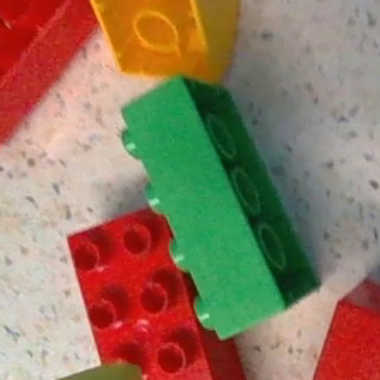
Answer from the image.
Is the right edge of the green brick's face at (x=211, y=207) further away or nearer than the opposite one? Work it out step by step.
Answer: Normal (right, down, forward): [-0.43, 0.02, -0.90]
Result: nearer
